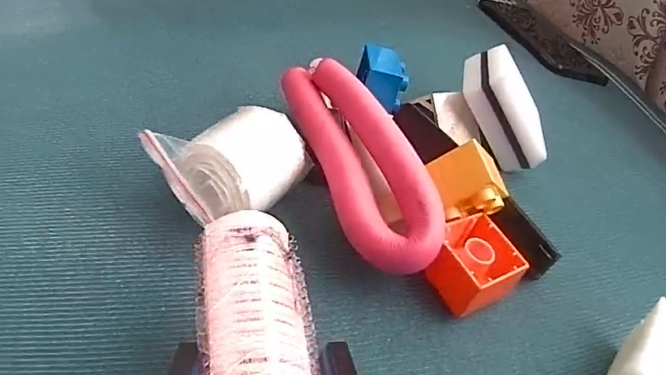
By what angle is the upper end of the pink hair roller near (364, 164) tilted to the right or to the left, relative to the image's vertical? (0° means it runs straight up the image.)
Left by 29 degrees.
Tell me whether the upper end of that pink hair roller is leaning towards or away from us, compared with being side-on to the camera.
Away.
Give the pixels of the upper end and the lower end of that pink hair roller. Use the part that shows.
(303, 59) and (421, 270)
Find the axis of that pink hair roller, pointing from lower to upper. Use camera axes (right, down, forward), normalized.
(-0.36, -0.74, 0.56)
